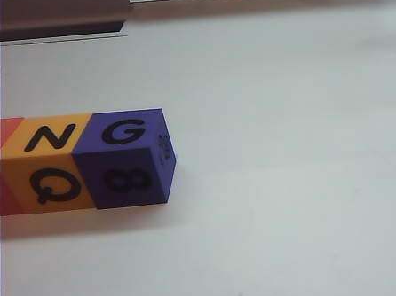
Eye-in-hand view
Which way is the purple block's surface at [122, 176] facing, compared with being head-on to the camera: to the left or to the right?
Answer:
left
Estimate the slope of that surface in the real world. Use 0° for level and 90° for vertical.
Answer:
89°
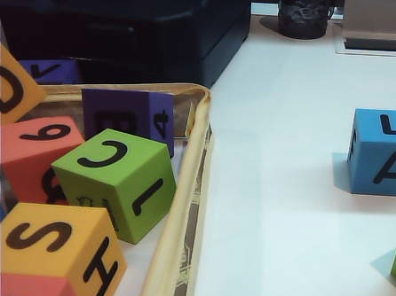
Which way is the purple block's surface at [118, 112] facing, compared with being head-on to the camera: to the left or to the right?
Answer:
left
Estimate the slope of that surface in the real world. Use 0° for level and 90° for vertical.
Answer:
67°
